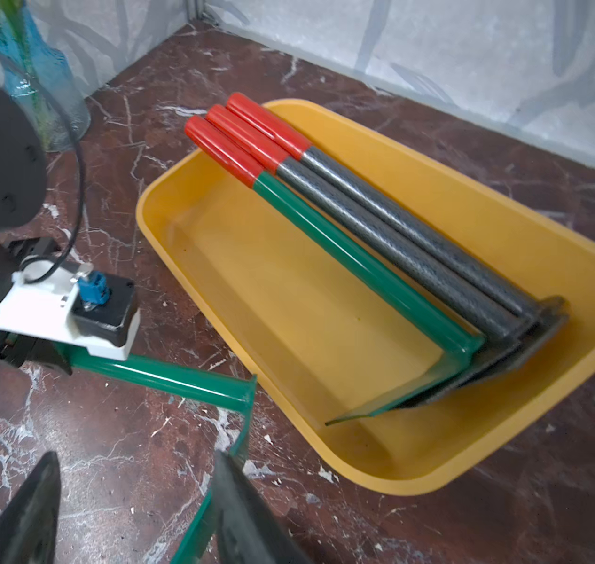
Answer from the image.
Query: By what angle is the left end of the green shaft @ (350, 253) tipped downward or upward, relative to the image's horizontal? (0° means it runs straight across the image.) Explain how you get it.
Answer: Ends: left (257, 177); right (472, 354)
Result: 39° upward
